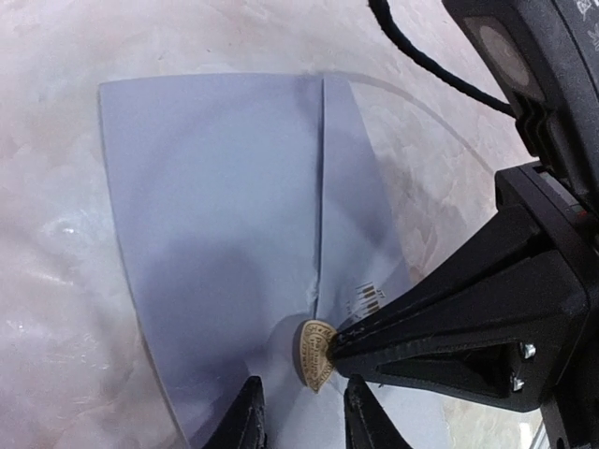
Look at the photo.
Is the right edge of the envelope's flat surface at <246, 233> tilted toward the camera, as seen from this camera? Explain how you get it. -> Normal (right, down, forward): (0.47, -0.21, -0.86)
Result: no
